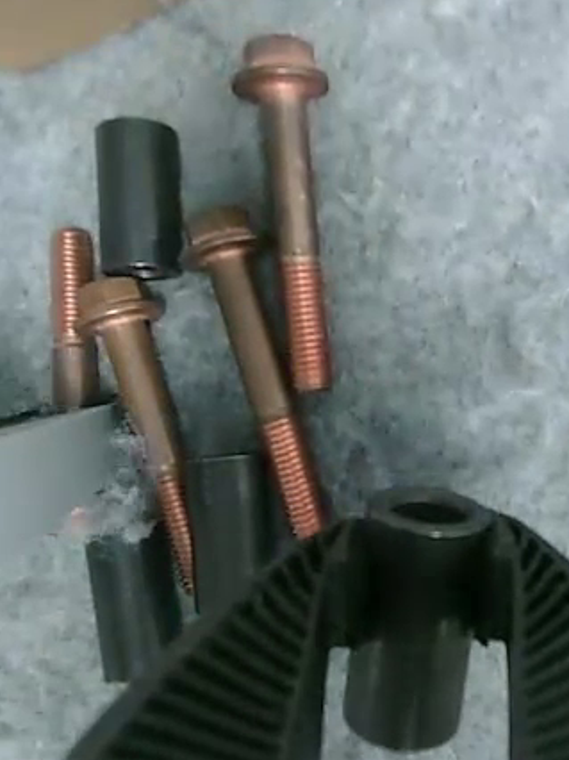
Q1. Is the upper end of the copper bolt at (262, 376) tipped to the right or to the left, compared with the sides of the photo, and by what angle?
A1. left by 18°

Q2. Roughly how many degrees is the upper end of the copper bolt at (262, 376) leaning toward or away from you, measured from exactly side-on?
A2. away by 6°

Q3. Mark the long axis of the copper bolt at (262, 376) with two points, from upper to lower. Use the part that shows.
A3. (208, 210) and (313, 535)

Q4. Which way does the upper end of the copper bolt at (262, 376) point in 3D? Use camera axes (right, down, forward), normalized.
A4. (-0.30, -0.95, 0.09)

